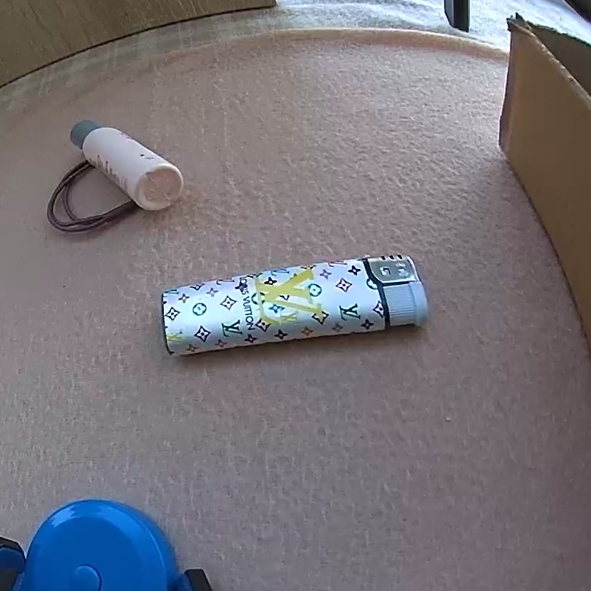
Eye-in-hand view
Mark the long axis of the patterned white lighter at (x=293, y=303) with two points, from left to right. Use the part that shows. (x=161, y=326) and (x=424, y=289)
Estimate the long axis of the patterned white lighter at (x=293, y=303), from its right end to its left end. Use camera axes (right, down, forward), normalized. (-0.98, 0.18, 0.00)
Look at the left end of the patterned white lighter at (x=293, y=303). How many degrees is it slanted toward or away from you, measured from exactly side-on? 0 deg
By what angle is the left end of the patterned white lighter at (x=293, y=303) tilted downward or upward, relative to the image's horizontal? down by 8 deg
